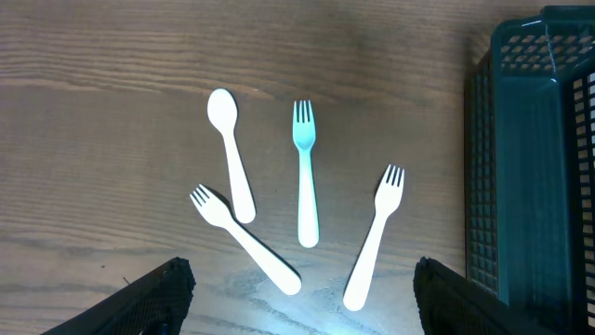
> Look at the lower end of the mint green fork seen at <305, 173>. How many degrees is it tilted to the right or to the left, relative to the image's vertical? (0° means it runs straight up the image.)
3 degrees right
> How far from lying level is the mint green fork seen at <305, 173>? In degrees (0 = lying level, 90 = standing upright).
2 degrees
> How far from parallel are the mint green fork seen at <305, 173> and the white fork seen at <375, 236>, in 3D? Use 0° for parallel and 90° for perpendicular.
23 degrees
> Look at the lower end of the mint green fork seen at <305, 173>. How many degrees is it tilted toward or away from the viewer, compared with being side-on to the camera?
5 degrees toward
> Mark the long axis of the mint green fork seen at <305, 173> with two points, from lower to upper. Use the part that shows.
<309, 247> and <302, 100>
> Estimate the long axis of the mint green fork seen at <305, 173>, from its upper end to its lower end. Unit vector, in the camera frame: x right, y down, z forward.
[0.04, 0.99, -0.11]
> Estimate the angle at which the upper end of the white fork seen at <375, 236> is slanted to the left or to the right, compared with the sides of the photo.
19 degrees right
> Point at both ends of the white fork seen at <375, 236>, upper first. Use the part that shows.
<399, 167> and <349, 309>
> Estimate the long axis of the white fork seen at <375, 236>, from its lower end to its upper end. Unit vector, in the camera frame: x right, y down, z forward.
[0.35, -0.94, 0.06]
